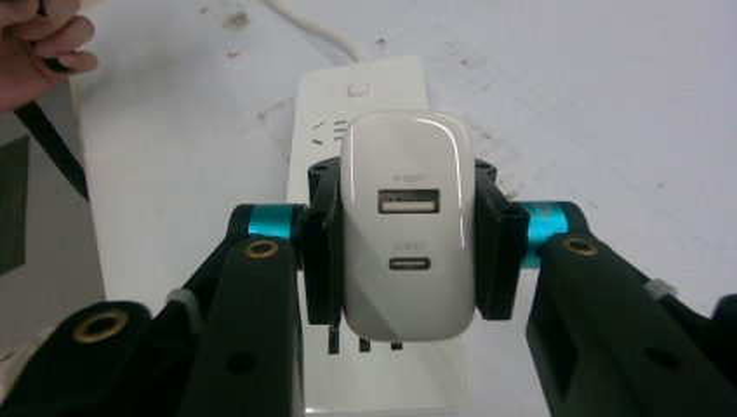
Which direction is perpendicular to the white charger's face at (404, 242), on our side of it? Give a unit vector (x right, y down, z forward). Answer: [-0.05, 0.01, -1.00]
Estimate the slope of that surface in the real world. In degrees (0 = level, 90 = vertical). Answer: 32°
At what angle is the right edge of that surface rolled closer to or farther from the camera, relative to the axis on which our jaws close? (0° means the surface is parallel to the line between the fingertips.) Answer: 3° closer
